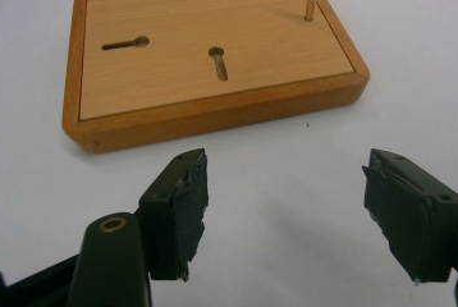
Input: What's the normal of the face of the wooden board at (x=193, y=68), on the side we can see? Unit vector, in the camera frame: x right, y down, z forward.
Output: (-0.07, -0.44, -0.90)
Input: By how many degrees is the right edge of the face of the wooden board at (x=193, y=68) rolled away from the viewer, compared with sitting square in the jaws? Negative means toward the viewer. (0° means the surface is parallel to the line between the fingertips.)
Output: 2
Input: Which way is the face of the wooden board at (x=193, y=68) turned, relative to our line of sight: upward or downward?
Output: upward
